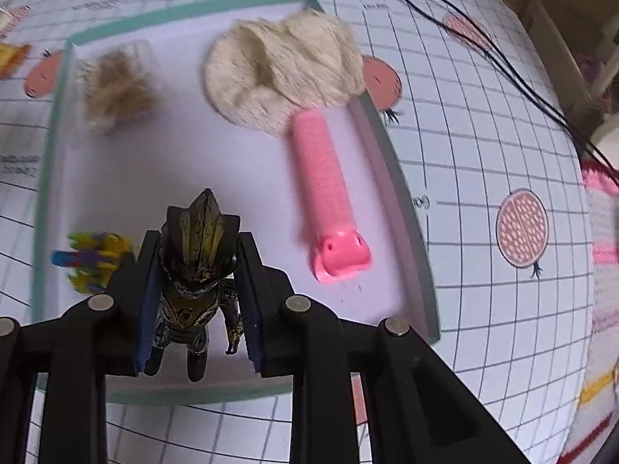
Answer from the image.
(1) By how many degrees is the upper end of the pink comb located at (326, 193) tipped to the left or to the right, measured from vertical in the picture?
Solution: Left by 15 deg.
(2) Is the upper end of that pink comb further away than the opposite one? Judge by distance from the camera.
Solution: Yes.
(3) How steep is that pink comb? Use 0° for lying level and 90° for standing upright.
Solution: 2 deg.
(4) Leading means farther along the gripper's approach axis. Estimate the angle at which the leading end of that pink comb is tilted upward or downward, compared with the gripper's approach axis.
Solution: Up by 44 deg.
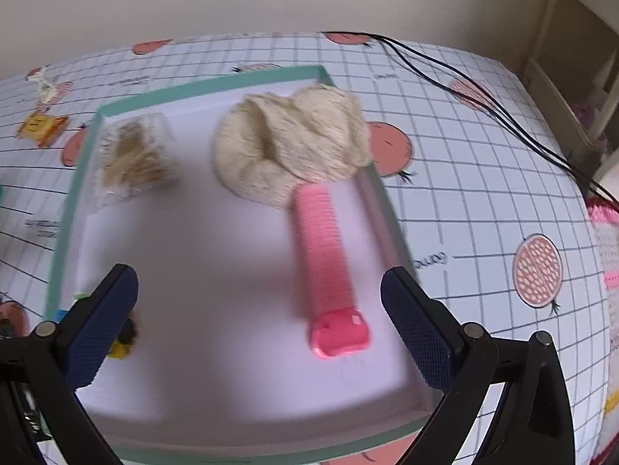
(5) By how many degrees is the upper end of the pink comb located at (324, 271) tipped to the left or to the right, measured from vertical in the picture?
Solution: Left by 10 deg.
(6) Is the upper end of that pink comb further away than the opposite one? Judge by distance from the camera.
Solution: Yes.
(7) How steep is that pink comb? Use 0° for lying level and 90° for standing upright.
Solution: 2 deg.
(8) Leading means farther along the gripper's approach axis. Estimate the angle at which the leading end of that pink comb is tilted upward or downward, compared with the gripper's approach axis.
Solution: Up by 36 deg.
